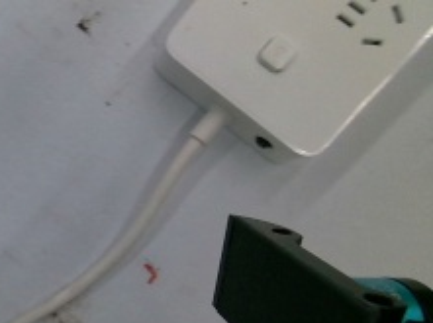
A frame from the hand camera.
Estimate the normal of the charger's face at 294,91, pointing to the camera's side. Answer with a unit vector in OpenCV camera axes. (0.27, -0.08, -0.96)
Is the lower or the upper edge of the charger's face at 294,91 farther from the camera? upper
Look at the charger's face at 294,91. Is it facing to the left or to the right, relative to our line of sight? right
